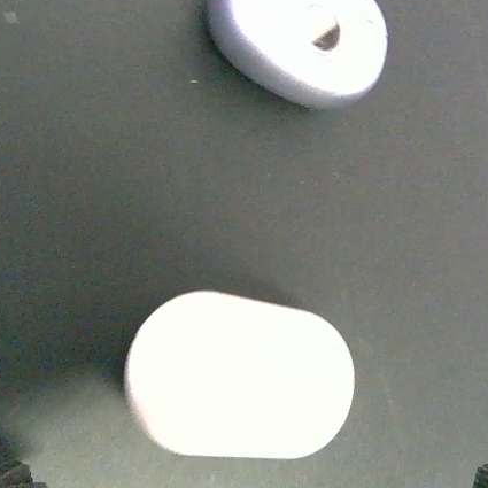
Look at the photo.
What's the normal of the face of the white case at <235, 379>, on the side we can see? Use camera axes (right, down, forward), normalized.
(0.49, -0.12, -0.86)

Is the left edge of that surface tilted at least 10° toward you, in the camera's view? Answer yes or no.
yes

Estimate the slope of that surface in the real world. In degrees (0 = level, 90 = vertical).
2°

